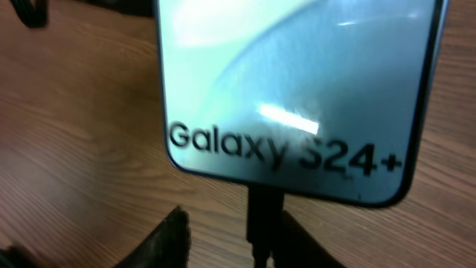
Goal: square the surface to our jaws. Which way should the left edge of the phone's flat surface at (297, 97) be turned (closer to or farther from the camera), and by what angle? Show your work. Normal (right, down, forward): x=-0.36, y=0.24, z=-0.90
Line between the fingertips: x=1.00, y=0.01, z=0.00
Result: Turn it closer to the camera by 21°
